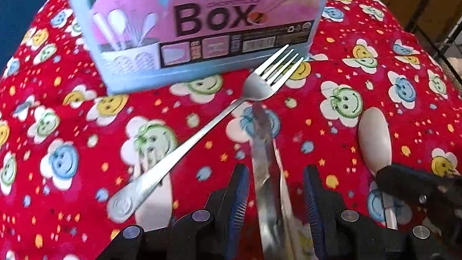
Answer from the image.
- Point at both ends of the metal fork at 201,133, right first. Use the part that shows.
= 299,53 and 109,217
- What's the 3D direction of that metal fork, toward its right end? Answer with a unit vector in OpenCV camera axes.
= [0.71, -0.63, 0.33]
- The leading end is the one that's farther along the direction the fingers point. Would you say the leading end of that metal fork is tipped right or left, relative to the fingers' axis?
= right
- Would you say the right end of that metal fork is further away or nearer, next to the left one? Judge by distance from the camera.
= further away
